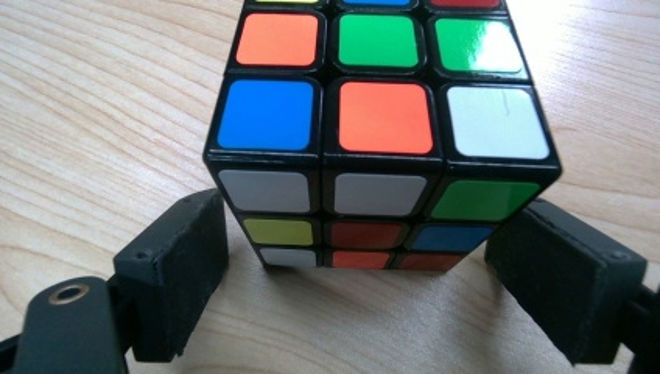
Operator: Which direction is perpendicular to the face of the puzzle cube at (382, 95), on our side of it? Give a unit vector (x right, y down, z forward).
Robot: [0.00, -0.44, -0.90]
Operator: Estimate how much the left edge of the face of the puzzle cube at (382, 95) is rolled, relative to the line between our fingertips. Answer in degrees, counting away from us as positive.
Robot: 0
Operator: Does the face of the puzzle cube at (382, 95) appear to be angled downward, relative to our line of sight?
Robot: no
